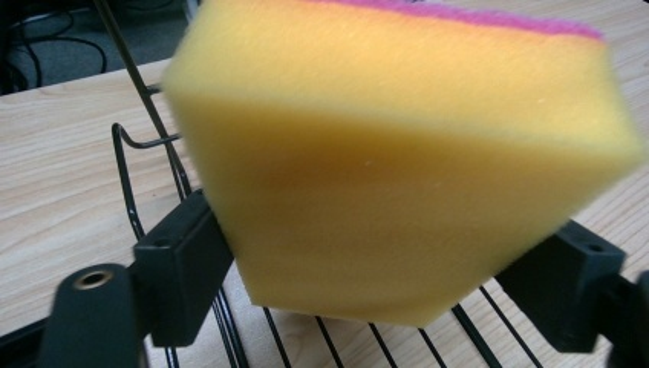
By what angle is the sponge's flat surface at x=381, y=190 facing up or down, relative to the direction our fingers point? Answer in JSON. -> {"direction": "down", "degrees": 36}
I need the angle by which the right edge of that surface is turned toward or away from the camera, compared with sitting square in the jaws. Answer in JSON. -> {"direction": "toward", "degrees": 7}
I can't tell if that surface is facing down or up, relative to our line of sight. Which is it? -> Down.
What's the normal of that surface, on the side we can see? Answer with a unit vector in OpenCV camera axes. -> (-0.12, 0.80, -0.58)
